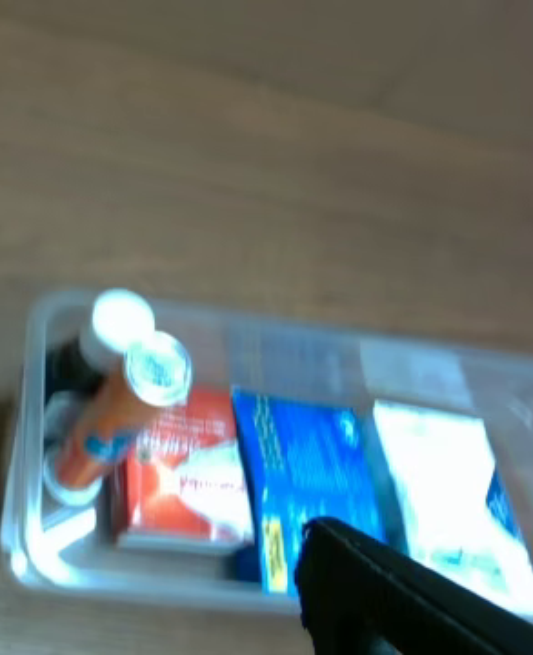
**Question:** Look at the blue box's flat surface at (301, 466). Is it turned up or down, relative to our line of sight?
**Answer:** up

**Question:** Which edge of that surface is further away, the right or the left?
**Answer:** the right edge

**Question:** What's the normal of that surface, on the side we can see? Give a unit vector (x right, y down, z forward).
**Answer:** x=0.49, y=-0.55, z=-0.67

